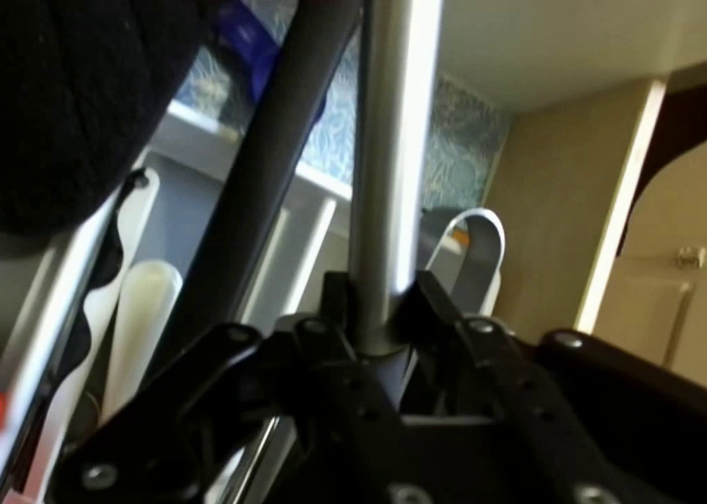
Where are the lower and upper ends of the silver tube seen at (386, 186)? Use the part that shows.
(373, 356) and (401, 0)
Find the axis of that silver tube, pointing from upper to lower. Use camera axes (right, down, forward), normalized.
(-0.05, 0.93, 0.37)
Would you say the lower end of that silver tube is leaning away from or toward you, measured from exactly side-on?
Away from me
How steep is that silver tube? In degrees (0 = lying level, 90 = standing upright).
20°
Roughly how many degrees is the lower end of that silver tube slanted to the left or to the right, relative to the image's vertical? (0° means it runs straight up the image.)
To the left by 4°
